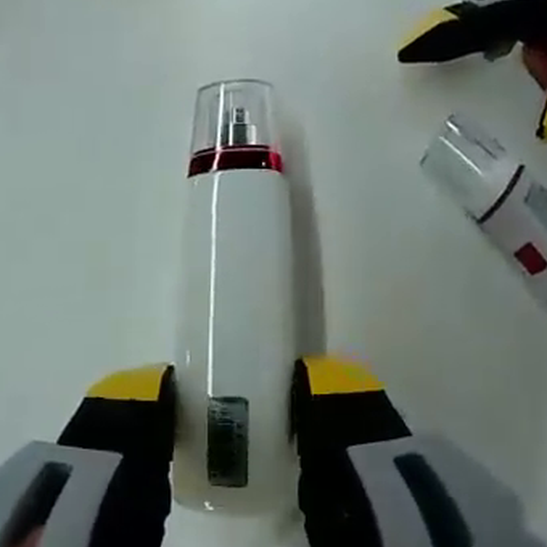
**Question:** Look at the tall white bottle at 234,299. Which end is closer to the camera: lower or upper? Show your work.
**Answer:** Ends: lower 234,513; upper 232,81
Axis, upper to lower (right, down, forward): (0.05, 0.96, -0.26)
Result: lower

